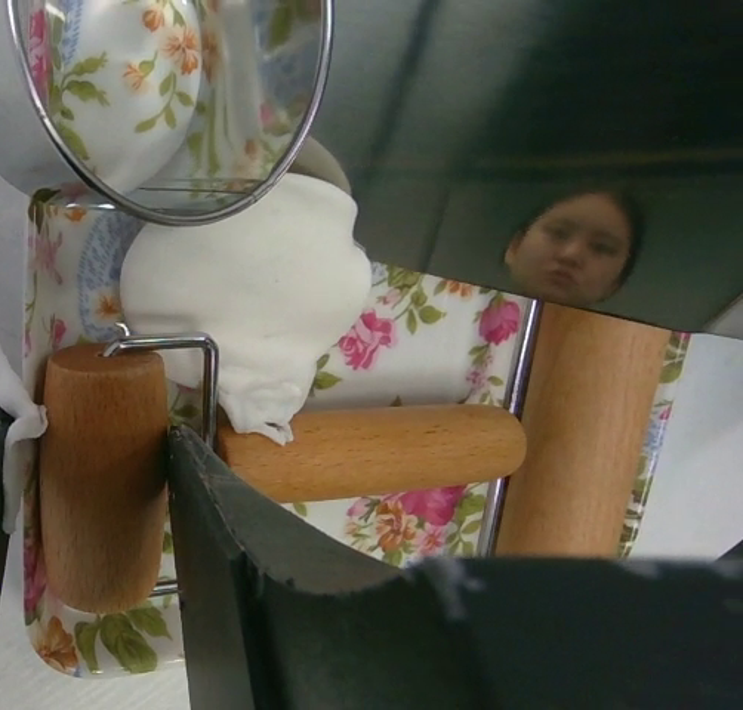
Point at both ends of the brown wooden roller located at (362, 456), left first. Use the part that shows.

(221, 471) and (525, 438)

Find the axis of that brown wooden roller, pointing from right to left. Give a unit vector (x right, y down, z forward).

x=-0.82, y=0.06, z=-0.57

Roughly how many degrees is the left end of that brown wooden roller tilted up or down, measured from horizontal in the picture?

down by 6 degrees

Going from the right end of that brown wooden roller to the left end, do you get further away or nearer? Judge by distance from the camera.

nearer

